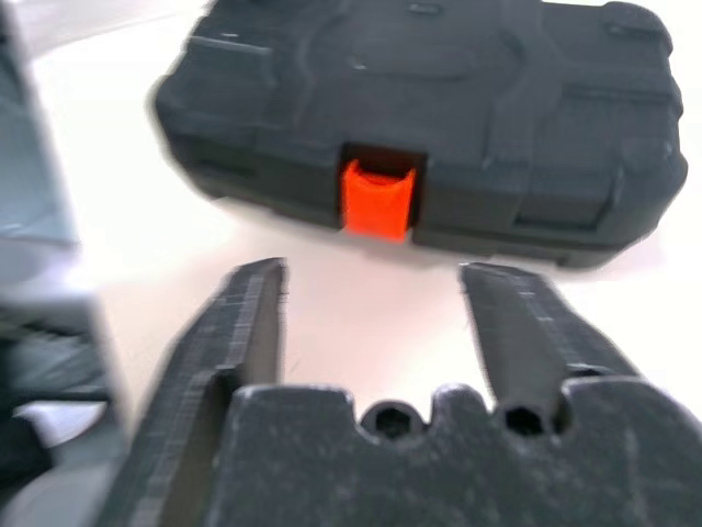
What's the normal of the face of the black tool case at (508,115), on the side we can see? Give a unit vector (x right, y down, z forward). [0.02, -0.44, -0.90]
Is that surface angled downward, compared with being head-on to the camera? no
